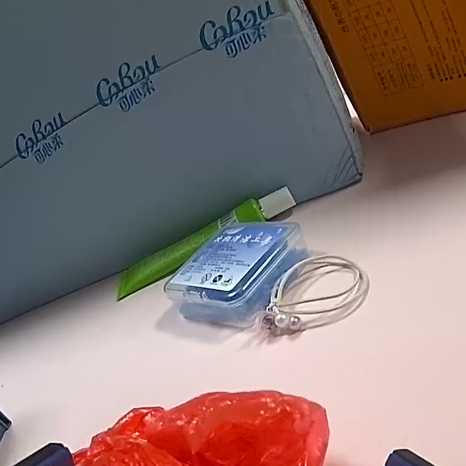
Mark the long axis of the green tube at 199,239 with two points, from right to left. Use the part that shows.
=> 287,189 and 113,292
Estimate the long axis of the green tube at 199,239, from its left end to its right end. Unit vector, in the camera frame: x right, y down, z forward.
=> x=0.85, y=-0.49, z=-0.18
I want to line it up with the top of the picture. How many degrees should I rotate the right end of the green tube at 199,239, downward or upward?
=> Turn it 31° down.
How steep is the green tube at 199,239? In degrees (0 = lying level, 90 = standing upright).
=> 6°.
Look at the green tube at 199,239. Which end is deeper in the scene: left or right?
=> Left.
